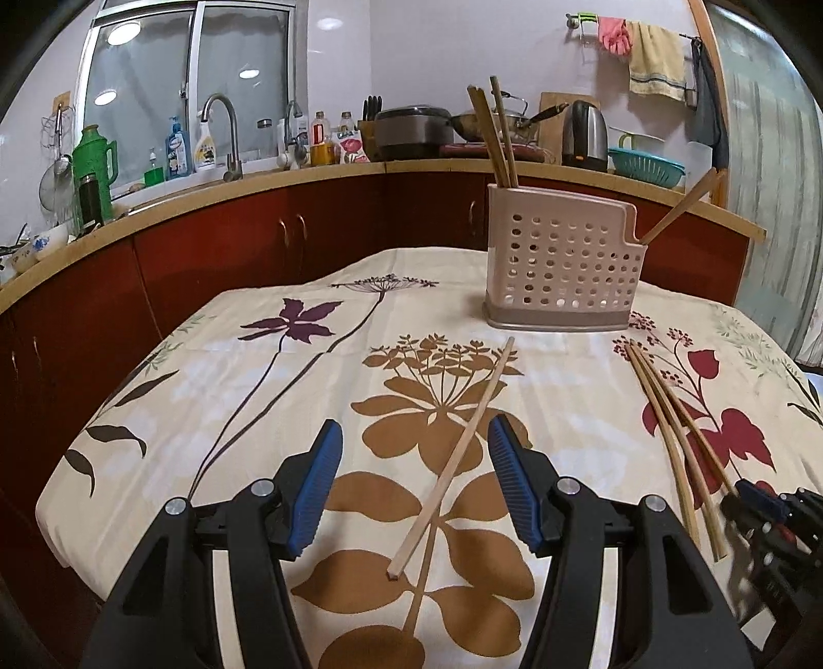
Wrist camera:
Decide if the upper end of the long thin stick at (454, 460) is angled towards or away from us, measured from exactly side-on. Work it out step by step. Ends: upper (511, 336); lower (388, 578)
Axis, lower to upper (right, down, forward): (0.45, -0.47, 0.76)
Result: away from us
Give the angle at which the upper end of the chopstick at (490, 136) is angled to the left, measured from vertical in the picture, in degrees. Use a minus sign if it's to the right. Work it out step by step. Ends: upper (473, 84); lower (504, 188)
Result: 17
